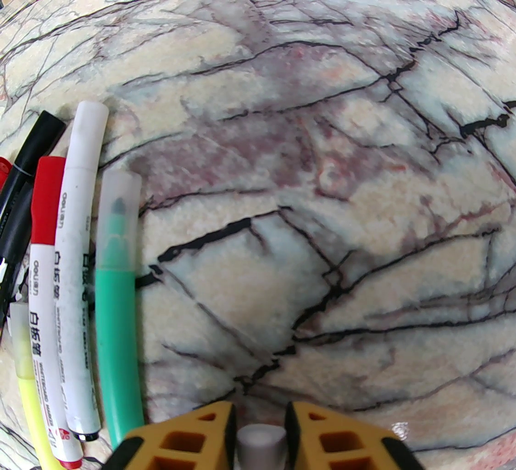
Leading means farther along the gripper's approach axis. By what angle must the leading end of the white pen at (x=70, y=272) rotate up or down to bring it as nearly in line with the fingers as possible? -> turn it down by 54 degrees
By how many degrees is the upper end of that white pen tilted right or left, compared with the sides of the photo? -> right by 1 degree
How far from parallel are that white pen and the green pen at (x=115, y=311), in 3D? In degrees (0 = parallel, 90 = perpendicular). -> 2 degrees
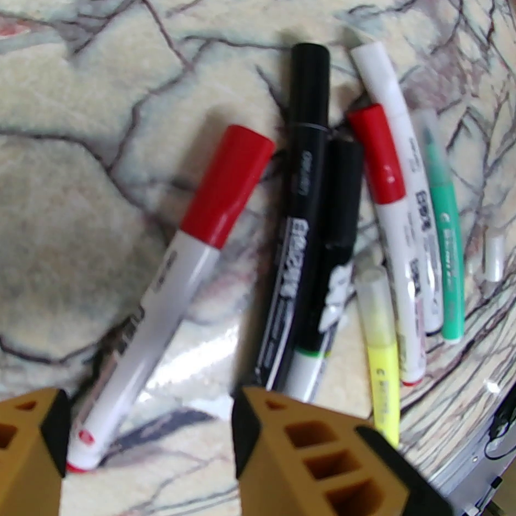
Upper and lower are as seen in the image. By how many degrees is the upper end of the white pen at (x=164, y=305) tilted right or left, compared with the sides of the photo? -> right by 29 degrees
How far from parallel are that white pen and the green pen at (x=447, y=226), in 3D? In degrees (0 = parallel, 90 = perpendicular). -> 50 degrees
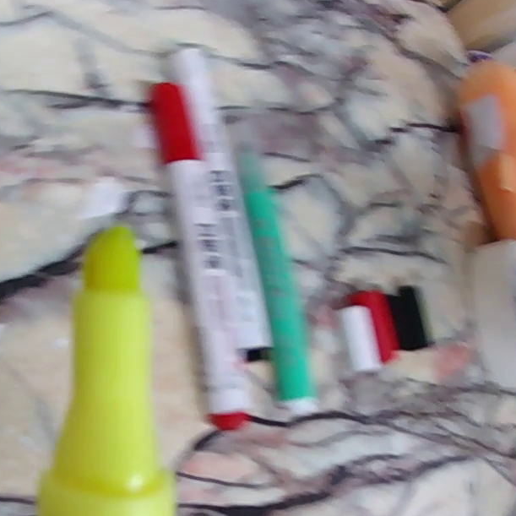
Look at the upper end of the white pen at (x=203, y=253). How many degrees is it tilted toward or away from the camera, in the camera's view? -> away by 15 degrees
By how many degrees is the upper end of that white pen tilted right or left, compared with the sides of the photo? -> left by 11 degrees
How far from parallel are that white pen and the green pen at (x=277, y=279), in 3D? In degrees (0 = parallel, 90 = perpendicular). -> 1 degree
